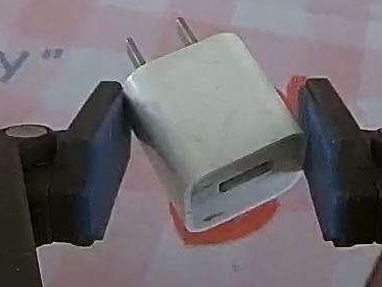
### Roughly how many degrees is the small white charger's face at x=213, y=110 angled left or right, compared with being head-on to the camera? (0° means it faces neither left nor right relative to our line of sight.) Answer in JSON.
{"direction": "left", "degrees": 7}

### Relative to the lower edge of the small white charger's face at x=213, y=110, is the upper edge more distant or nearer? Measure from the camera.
More distant.

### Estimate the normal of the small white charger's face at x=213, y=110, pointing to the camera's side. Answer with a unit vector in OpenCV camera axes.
[-0.13, -0.48, -0.87]

